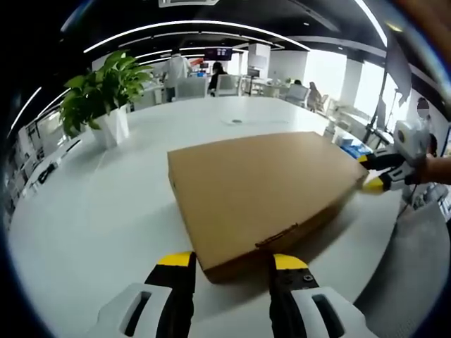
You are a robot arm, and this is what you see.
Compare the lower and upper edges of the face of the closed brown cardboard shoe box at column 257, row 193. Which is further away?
Upper
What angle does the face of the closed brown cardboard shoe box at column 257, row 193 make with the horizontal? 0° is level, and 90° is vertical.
2 degrees
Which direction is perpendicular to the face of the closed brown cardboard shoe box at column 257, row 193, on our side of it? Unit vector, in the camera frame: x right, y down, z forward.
(0.03, -0.78, -0.63)
